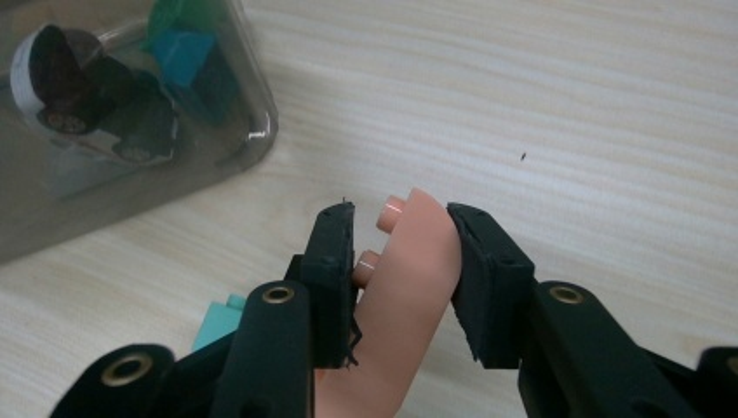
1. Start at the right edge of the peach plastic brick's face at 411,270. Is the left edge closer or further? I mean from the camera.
closer
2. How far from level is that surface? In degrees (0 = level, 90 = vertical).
13 deg
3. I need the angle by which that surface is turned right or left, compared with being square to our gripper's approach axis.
right by 8 deg
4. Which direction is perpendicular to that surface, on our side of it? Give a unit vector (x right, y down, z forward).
(0.12, -0.27, -0.96)
